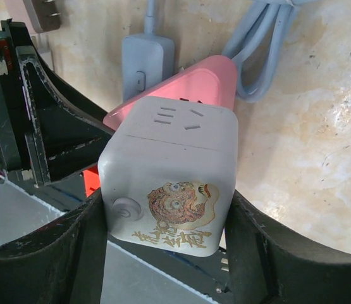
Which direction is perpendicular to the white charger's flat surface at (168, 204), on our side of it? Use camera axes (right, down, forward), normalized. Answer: x=-0.15, y=0.53, z=-0.84
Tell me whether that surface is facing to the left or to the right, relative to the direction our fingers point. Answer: left
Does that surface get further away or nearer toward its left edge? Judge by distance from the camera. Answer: further away
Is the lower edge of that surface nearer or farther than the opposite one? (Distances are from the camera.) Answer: farther
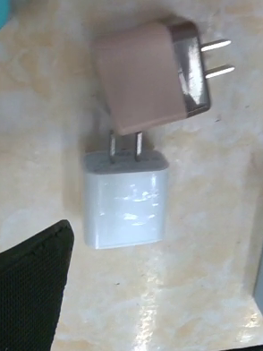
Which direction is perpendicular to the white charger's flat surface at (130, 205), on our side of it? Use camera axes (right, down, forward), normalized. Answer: x=0.22, y=0.44, z=-0.87
